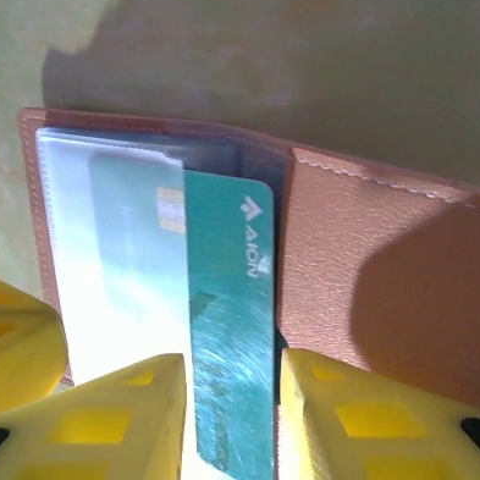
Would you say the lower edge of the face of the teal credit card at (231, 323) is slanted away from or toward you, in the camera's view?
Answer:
away
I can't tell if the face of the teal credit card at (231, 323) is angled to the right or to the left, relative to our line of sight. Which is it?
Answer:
left
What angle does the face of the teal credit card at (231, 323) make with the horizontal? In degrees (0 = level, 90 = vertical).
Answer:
1°
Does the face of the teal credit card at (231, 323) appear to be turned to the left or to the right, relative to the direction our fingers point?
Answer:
left
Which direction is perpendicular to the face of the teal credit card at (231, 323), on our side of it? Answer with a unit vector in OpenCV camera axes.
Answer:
(-0.53, 0.37, -0.76)
